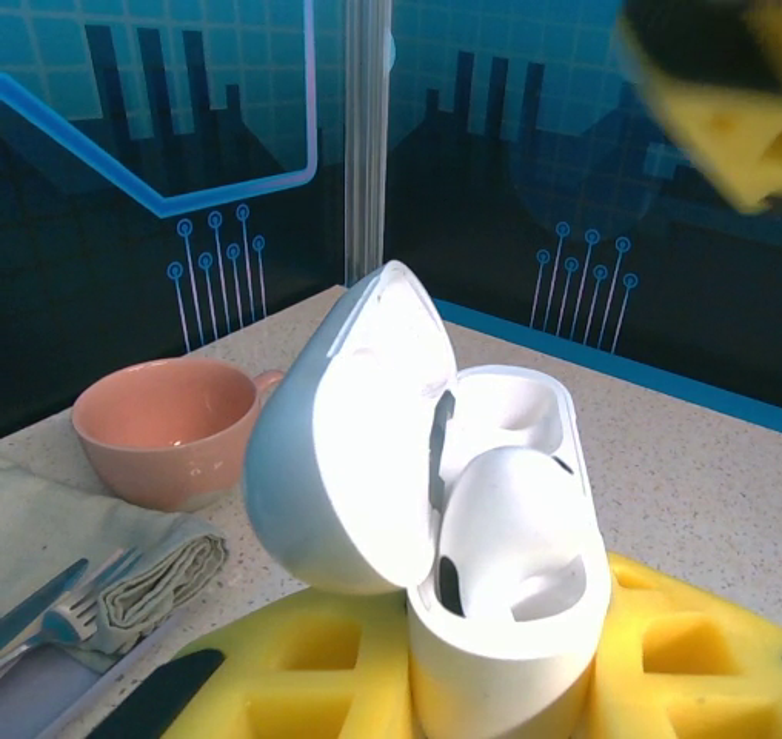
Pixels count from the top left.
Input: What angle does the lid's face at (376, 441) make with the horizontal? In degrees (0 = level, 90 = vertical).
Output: 57°.
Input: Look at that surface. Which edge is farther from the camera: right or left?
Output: Right.
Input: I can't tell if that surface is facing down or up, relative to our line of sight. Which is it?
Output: Up.
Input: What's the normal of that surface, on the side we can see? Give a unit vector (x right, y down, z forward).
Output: [0.85, -0.41, -0.33]
